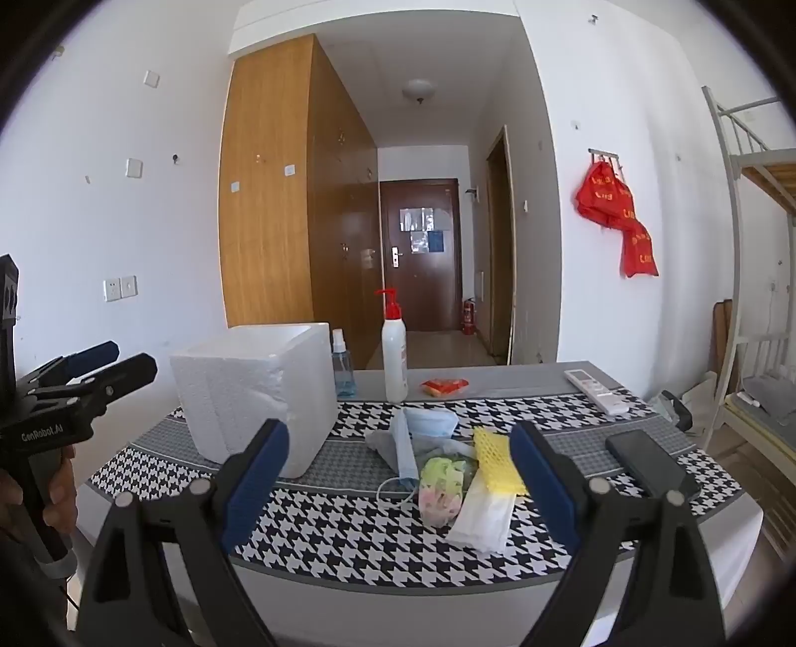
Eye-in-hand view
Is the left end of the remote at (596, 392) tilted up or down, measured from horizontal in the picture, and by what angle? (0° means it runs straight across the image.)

Up by 39 deg.

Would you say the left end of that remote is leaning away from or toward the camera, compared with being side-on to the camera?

Away.

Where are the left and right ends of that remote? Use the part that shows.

(566, 369) and (625, 416)

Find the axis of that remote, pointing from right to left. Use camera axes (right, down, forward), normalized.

[0.03, -0.21, 0.98]

